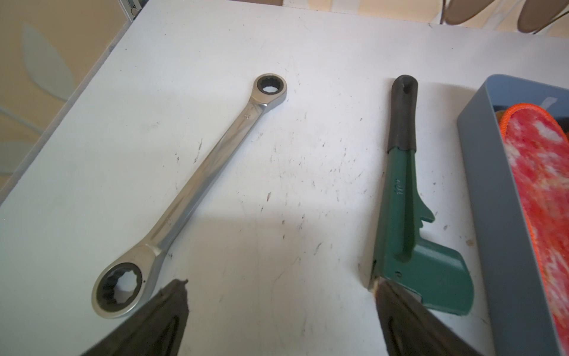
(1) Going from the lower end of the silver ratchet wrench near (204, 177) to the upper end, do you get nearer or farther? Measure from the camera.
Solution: farther
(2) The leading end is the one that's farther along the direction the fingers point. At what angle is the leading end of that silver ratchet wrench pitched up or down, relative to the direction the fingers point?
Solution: 34° up
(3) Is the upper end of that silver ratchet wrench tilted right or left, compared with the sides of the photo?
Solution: right
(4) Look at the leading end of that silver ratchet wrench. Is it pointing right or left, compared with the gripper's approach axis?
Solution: right
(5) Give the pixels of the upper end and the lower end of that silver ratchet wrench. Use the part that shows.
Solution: (279, 74) and (102, 317)
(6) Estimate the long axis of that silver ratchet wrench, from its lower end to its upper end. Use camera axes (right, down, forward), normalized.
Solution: x=0.43, y=-0.79, z=0.44
